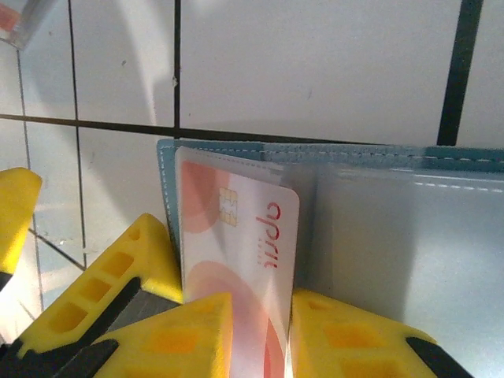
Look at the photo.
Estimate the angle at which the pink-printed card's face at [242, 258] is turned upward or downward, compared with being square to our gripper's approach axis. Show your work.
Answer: Normal (right, down, forward): [-0.55, 0.15, -0.82]
Fingers: [0.00, -0.44, 0.90]
Result: 16 degrees upward.
